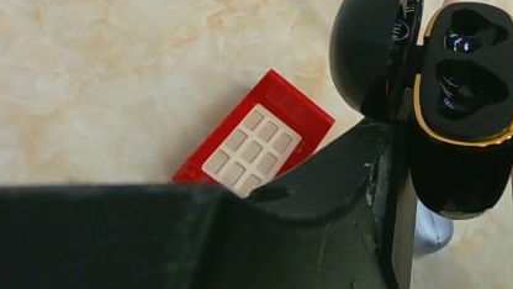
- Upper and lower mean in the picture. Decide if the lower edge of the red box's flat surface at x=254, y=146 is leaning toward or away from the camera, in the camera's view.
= toward
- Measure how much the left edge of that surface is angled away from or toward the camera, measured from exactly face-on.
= toward by 22°
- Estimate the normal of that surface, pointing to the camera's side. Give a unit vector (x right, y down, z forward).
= [0.35, -0.39, -0.85]
